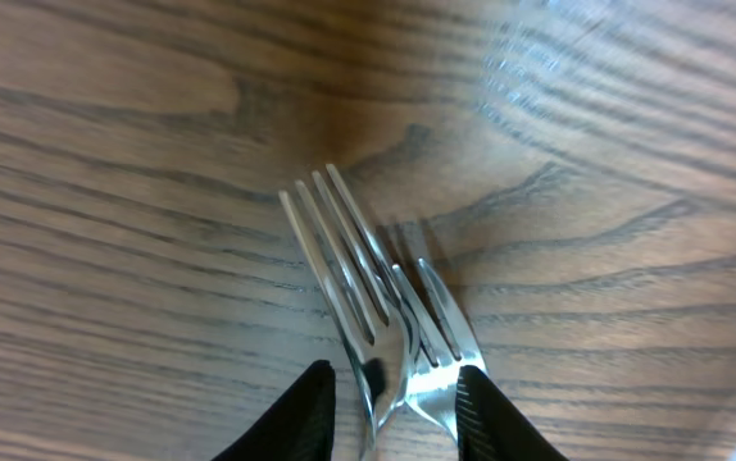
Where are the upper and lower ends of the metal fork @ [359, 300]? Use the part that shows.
[315, 169] and [406, 440]
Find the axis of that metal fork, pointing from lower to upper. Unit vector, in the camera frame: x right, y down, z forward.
[-0.27, -0.90, -0.34]
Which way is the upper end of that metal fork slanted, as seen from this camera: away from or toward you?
Toward me
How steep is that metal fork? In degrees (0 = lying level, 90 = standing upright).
3°
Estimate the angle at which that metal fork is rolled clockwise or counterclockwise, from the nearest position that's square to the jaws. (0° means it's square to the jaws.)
Counterclockwise by 15°
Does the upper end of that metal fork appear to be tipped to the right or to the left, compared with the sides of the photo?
To the left
